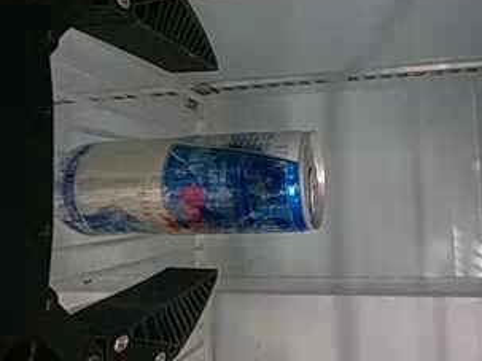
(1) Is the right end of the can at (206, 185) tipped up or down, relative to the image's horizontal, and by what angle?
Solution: up by 1°
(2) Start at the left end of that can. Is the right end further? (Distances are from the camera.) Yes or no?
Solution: no
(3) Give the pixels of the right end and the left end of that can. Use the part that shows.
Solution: (324, 183) and (56, 188)
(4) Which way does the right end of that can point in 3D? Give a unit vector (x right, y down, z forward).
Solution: x=0.91, y=-0.02, z=-0.40
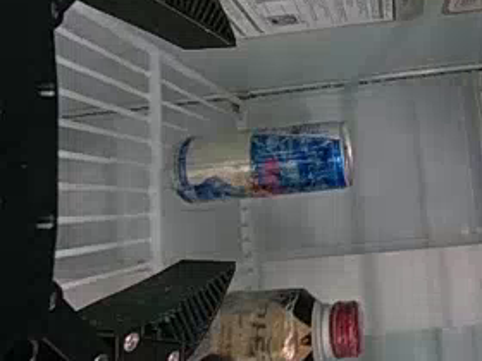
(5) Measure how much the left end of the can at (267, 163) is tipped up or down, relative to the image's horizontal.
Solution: down by 6°
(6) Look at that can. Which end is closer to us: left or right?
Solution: the right end
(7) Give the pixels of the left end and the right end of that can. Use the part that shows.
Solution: (173, 173) and (352, 154)
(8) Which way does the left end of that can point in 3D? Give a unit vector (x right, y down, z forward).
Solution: x=-0.91, y=0.09, z=0.40
